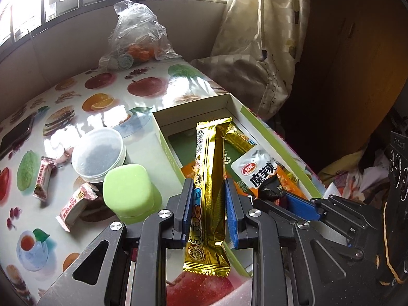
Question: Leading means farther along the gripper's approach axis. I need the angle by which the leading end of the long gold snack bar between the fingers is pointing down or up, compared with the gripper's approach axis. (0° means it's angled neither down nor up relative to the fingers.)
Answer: 48° up.

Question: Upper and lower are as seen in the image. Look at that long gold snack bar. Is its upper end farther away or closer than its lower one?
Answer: Farther away.

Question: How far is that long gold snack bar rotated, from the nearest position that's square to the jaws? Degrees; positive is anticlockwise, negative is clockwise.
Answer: -2

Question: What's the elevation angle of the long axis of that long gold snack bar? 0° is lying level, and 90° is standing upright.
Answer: 12°.

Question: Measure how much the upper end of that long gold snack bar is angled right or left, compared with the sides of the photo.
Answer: 2° right.

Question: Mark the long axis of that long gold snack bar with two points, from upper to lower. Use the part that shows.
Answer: (210,117) and (206,276)

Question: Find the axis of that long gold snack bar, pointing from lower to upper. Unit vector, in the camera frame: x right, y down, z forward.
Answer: (0.04, -0.92, 0.39)

